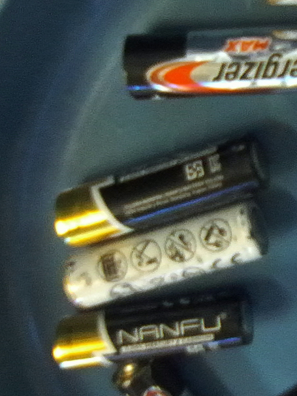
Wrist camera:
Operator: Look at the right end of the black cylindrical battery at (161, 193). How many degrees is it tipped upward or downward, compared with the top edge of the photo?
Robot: 17° up
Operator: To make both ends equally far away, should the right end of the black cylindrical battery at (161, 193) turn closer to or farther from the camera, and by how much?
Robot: Turn it 20° farther from the camera
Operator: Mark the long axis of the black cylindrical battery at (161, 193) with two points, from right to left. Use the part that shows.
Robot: (262, 162) and (54, 226)
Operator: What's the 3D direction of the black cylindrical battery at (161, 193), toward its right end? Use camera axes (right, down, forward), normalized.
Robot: [0.89, -0.28, -0.36]
